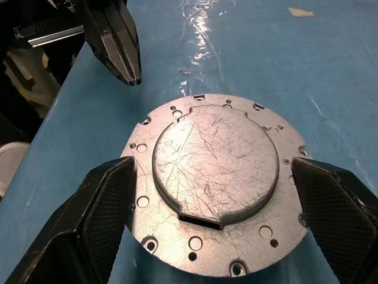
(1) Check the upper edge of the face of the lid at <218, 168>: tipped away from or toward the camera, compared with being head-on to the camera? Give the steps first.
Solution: Normal (right, down, forward): (0.00, -0.61, -0.79)
Result: away
